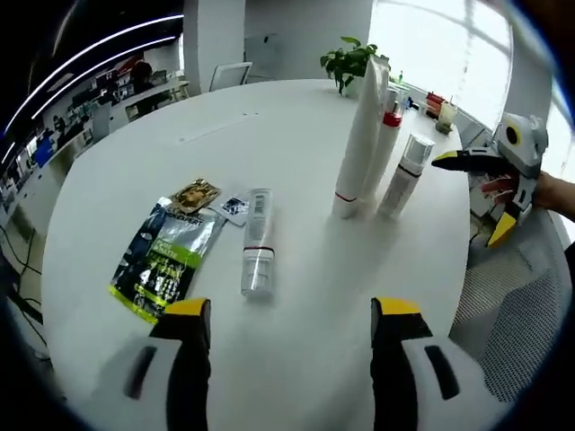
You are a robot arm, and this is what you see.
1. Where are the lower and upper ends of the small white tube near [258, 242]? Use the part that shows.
[256, 296] and [262, 188]
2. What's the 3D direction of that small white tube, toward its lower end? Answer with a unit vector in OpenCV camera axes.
x=0.03, y=0.80, z=-0.60
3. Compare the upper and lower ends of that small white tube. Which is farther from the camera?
The upper end
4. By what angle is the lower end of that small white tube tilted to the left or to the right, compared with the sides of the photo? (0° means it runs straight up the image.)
3 degrees to the left
